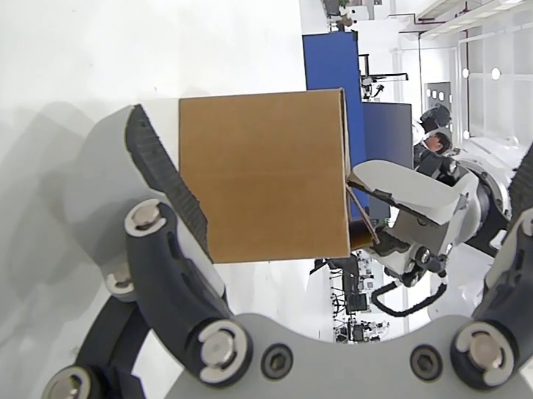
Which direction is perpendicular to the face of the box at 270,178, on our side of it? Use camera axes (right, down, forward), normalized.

x=-0.23, y=0.11, z=-0.97

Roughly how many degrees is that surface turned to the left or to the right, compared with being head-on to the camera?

to the left by 13 deg

